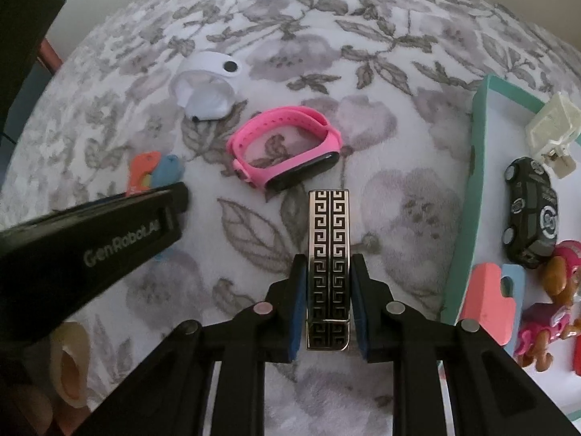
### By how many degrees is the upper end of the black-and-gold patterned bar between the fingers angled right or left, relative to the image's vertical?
0 deg

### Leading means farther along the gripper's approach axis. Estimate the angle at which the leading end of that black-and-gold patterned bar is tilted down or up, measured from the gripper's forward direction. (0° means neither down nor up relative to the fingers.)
Up by 61 deg

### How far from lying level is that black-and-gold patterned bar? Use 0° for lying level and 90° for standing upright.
4 deg

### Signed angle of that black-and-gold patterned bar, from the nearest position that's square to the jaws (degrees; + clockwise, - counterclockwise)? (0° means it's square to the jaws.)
0

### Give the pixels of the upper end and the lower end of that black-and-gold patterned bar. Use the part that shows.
328,189 and 327,351

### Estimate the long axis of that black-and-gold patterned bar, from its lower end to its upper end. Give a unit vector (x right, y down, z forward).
x=0.04, y=-0.99, z=0.17

